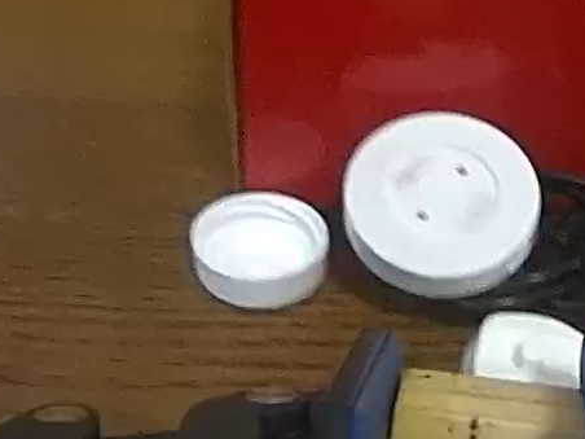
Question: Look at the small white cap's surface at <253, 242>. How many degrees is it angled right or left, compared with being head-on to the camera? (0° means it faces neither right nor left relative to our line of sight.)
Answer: 0 degrees

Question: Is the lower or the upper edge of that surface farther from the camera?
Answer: The upper edge

